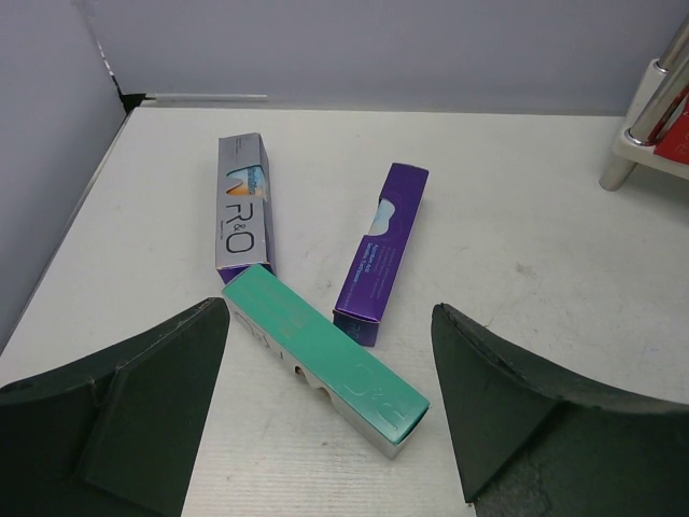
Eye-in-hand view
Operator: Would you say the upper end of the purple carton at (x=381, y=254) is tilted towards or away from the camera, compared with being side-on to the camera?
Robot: away
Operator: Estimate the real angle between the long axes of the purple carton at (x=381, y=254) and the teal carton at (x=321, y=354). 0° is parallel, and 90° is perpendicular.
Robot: 66°
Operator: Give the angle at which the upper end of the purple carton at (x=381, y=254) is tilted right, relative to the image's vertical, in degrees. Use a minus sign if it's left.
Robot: 20
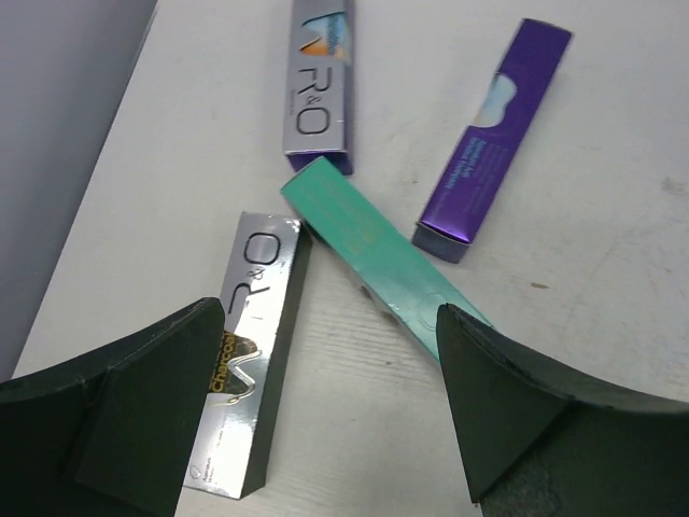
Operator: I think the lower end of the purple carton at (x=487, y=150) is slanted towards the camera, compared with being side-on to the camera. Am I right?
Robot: yep
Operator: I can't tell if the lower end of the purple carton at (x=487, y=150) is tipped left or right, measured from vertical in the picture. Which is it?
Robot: left
